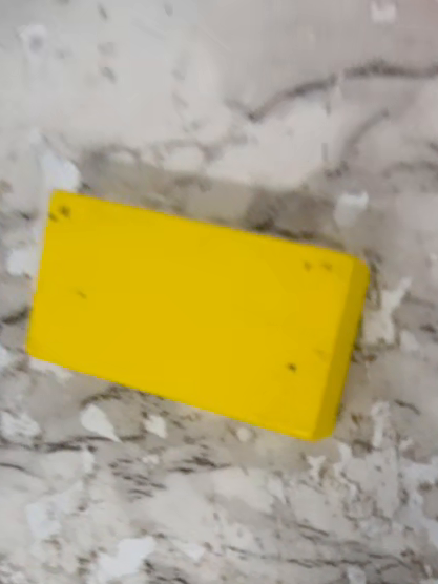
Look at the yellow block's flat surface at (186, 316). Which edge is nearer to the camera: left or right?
right
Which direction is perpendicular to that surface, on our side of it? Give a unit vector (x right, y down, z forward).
x=-0.36, y=-0.12, z=-0.92
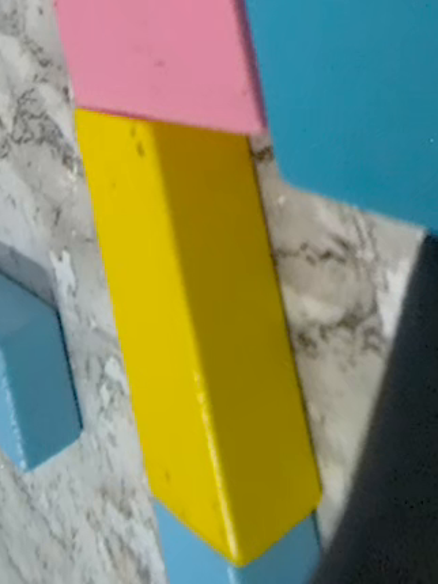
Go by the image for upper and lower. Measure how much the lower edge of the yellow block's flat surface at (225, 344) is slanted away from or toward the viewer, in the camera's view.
18° away
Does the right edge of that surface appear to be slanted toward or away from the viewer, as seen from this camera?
away
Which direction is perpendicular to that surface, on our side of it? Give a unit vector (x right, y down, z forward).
x=0.41, y=0.25, z=-0.88
